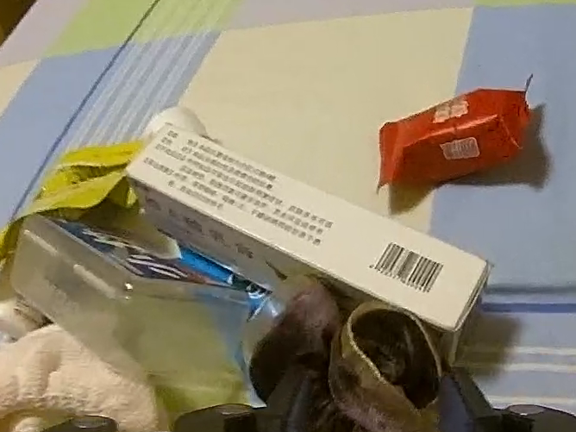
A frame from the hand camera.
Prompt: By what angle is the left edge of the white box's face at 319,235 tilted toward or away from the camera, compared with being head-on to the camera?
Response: 7 degrees away from the camera

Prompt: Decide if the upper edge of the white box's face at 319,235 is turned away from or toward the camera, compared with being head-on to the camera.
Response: away from the camera

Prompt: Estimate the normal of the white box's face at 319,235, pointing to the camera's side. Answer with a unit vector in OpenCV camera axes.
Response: (-0.14, -0.55, -0.82)

